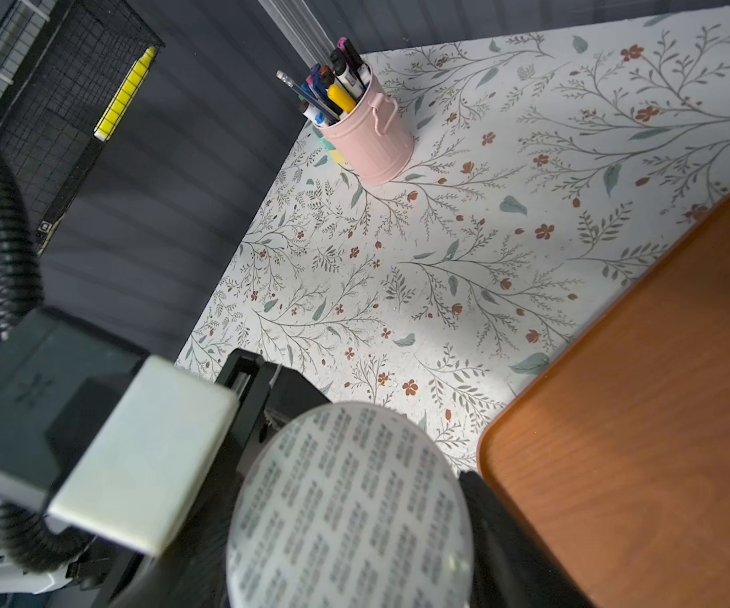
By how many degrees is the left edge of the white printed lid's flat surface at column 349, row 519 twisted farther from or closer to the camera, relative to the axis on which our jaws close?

closer to the camera by 3 deg

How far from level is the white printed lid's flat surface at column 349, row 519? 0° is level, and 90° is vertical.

40 deg

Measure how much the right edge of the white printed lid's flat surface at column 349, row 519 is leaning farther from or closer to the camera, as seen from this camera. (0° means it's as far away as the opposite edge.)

farther from the camera by 2 deg

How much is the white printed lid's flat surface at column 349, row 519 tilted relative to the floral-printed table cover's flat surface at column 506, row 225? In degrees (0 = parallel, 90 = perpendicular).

41 deg

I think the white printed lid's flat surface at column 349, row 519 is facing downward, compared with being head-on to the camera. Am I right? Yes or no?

no

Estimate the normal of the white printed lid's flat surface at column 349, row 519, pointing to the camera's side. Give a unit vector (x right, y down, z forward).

x=0.07, y=-0.63, z=-0.77

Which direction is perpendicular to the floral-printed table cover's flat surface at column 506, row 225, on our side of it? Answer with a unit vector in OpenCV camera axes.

x=-0.55, y=-0.33, z=-0.77

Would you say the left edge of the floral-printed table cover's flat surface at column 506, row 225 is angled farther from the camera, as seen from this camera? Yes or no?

yes

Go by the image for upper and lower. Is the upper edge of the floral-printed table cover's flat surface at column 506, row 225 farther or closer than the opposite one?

farther

